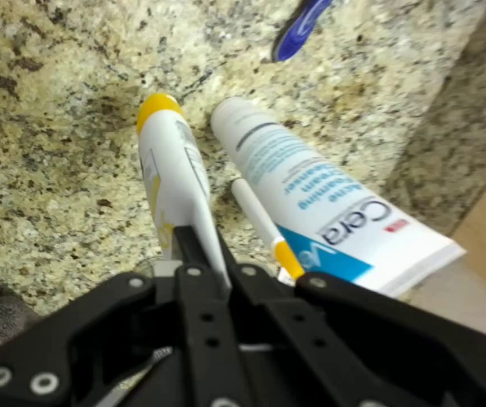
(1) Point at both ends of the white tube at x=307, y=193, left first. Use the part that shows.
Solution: x=217, y=106 and x=412, y=294
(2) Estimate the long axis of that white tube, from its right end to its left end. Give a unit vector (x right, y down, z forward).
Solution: x=-0.44, y=-0.58, z=0.69
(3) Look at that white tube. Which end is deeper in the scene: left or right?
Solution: left
